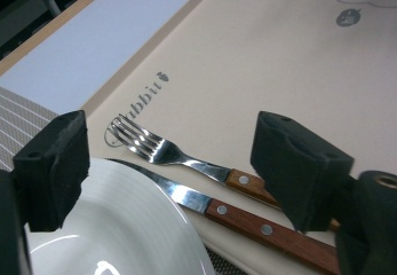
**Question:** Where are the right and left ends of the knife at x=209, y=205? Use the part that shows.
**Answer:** x=340, y=270 and x=110, y=156

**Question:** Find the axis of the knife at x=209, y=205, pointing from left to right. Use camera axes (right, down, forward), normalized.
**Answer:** (0.85, 0.28, -0.45)

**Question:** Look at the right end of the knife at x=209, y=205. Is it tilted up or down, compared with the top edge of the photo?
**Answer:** Down

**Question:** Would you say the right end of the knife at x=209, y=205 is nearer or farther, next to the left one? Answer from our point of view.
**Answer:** Nearer

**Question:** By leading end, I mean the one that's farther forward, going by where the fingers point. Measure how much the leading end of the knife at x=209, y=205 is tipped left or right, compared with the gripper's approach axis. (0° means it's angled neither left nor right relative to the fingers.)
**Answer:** Left by 50 degrees

